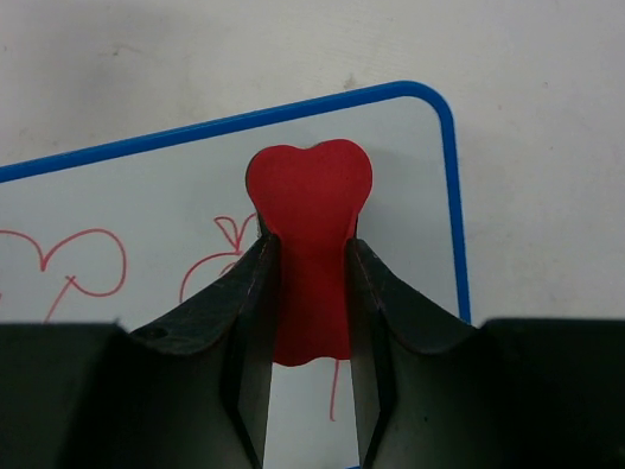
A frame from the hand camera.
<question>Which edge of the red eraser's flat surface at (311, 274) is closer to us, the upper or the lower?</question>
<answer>Upper.</answer>
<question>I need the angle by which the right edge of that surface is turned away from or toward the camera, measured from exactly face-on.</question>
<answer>2 deg away.</answer>
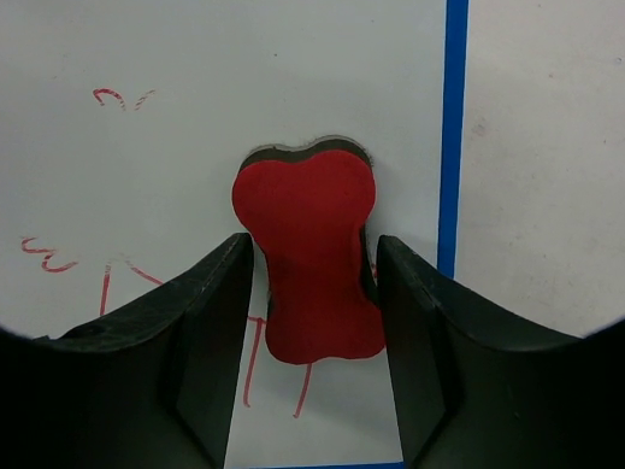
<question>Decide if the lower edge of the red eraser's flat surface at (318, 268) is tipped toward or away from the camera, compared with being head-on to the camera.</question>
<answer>Away.</answer>
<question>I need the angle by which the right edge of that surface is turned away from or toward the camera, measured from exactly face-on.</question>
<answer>1 deg toward.</answer>
